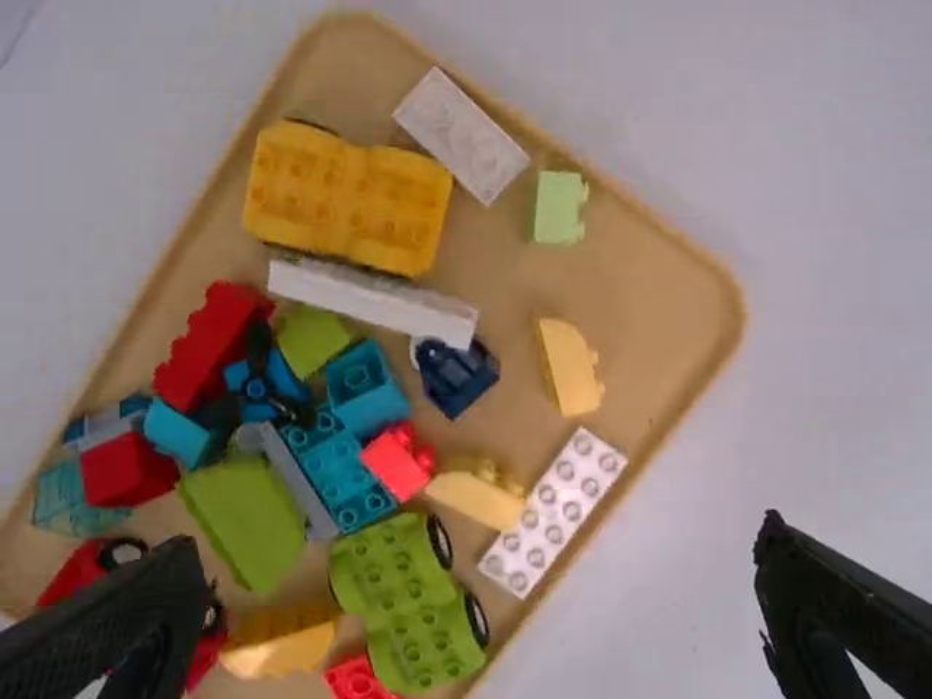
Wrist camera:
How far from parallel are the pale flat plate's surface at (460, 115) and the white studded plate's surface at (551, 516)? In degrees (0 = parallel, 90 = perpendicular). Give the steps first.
Normal (right, down, forward): (-0.16, 0.13, -0.98)
Other normal: (-0.07, 0.07, -1.00)
Result: 6°

